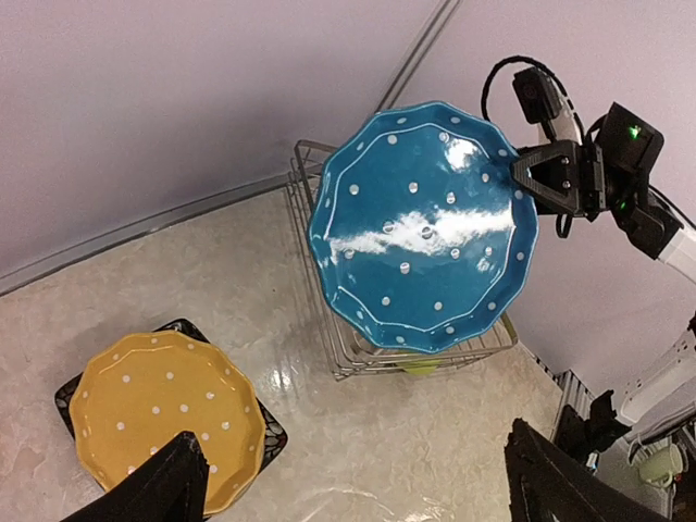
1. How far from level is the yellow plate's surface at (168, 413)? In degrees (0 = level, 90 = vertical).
2 degrees
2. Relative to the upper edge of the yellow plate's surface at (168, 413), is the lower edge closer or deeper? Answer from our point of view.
closer
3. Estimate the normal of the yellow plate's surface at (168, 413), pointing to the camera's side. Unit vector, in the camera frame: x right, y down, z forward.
[0.49, -0.61, -0.63]
